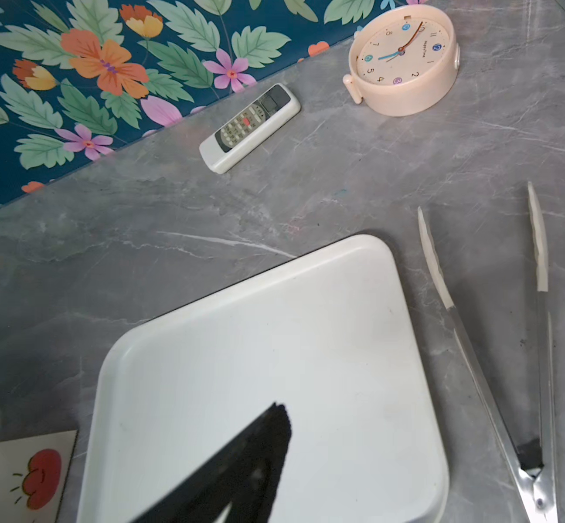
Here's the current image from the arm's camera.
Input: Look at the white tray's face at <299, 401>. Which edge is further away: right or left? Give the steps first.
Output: Normal (right, down, forward): [-0.59, -0.34, -0.73]
Result: Left.
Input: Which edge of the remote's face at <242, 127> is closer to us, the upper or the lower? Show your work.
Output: Normal (right, down, forward): [-0.60, -0.33, -0.73]
Result: Lower.
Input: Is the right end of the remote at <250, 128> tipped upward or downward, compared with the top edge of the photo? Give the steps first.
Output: Ends: right <292, 93>; left <205, 164>
Result: Up.
